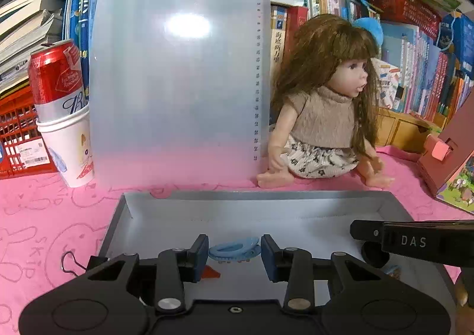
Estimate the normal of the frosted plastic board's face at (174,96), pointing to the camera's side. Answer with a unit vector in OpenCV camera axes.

x=0.19, y=0.25, z=-0.95

